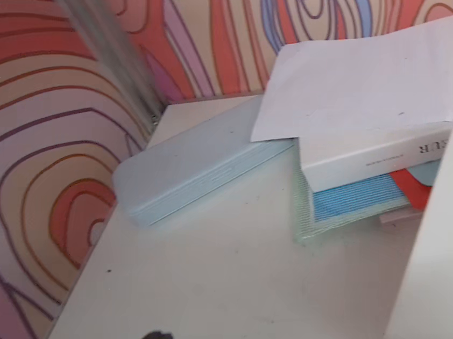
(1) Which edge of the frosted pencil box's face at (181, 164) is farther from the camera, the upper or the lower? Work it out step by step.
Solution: Normal (right, down, forward): [-0.39, -0.65, -0.65]
Result: the upper edge
